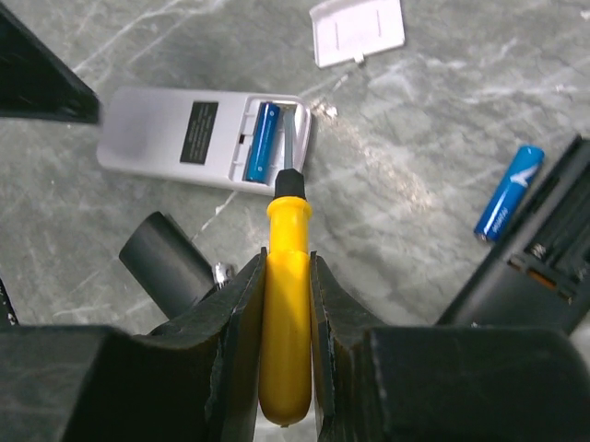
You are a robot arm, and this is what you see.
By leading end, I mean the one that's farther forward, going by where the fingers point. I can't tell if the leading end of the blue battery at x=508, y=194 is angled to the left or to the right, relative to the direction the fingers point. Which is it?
Right
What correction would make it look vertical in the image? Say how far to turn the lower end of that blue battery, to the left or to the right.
Turn it right by 29 deg
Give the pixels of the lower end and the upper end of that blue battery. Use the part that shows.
x=483, y=240 and x=535, y=146
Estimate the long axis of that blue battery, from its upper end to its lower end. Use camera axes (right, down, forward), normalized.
(-0.47, 0.88, 0.05)
